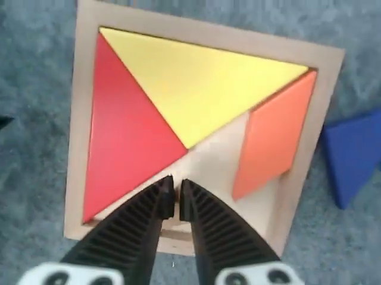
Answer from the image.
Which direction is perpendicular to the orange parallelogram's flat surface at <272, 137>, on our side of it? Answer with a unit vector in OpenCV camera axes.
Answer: (0.00, 0.28, -0.96)
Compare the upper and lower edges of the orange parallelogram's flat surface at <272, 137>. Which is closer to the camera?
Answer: Upper.
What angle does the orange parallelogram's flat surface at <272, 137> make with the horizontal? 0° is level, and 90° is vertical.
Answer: 2 degrees.
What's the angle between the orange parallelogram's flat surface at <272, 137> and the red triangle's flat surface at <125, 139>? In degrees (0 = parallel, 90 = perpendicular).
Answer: 1 degree.
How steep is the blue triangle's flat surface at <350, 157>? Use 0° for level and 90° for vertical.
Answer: 1 degree.
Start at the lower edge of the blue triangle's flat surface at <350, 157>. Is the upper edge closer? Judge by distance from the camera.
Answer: Yes.
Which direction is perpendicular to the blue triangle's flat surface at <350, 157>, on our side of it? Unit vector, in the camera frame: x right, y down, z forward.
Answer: (0.01, 0.25, -0.97)
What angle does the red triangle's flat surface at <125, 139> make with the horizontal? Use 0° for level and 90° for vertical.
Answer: 1 degree.
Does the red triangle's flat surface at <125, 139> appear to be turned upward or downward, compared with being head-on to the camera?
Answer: Down.
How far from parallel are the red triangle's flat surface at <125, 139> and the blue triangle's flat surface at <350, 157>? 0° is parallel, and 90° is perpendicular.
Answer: 1 degree.
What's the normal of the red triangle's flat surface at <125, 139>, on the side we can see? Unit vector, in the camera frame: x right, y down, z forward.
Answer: (0.00, 0.27, -0.96)
